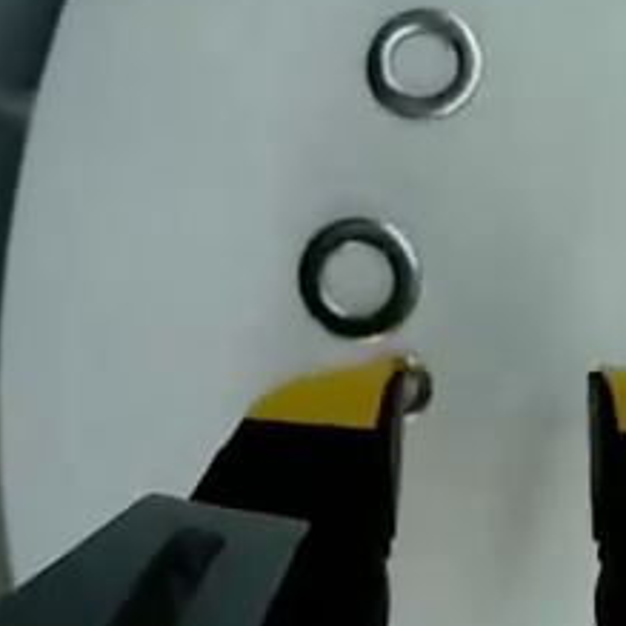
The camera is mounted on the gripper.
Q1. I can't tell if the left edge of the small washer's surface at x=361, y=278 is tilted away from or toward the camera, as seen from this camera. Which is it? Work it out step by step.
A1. Normal (right, down, forward): x=-0.27, y=0.04, z=-0.96
Result: Away from the camera.

